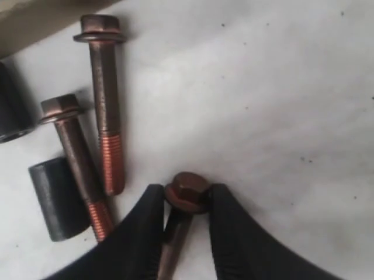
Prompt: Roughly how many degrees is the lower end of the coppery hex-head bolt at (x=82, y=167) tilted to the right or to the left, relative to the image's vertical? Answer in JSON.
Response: {"direction": "right", "degrees": 20}

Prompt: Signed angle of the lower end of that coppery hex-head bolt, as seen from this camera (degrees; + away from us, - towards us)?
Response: 10

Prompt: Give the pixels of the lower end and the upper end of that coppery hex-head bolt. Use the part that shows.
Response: (x=107, y=238) and (x=57, y=97)

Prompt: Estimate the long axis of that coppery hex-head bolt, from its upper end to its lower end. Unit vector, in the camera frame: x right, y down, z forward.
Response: x=0.28, y=0.94, z=0.19

